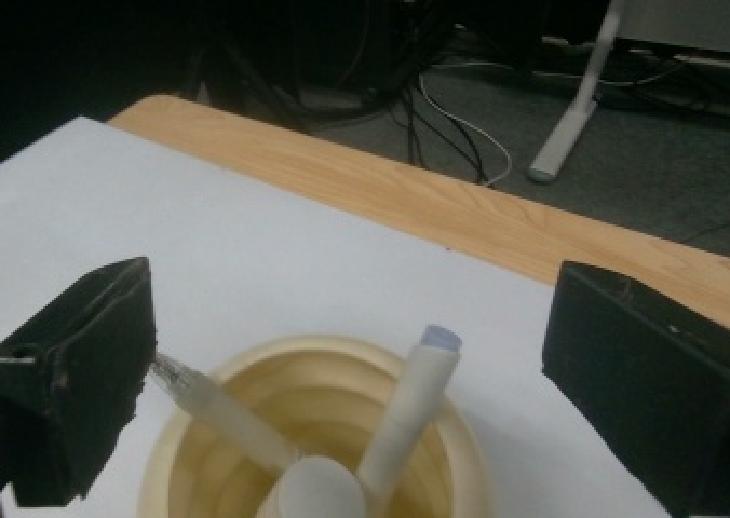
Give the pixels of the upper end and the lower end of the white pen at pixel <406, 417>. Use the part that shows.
<447, 329> and <361, 511>

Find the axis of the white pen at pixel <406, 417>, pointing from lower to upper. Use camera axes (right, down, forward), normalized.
(0.36, -0.91, -0.20)

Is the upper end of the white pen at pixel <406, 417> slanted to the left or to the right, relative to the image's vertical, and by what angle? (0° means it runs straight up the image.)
Right by 25 degrees.

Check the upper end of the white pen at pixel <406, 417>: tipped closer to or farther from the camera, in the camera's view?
Closer.

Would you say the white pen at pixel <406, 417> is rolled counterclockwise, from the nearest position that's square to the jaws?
No.

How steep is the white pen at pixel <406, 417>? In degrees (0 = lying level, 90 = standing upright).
50 degrees.

